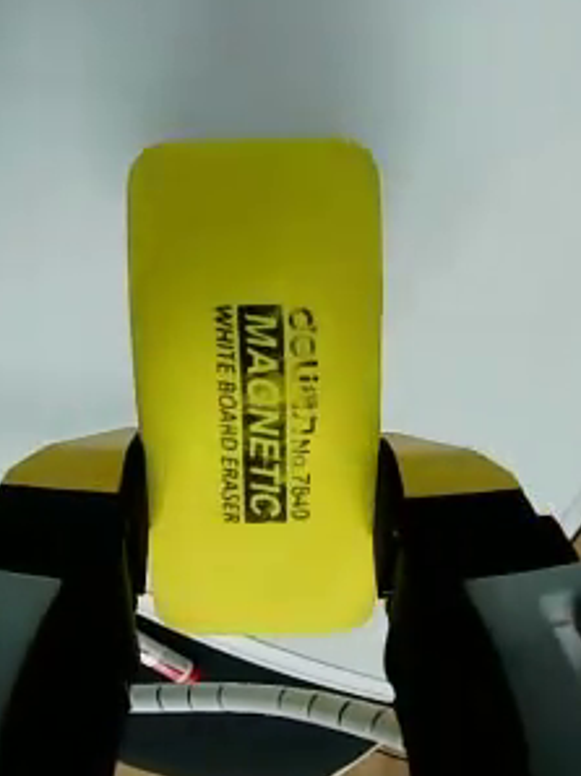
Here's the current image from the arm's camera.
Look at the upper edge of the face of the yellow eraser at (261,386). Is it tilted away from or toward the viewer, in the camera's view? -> toward the viewer
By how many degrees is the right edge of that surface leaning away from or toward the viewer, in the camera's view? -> away from the viewer by 3°
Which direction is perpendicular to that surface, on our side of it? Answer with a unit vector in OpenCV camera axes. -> [0.11, 0.16, -0.98]
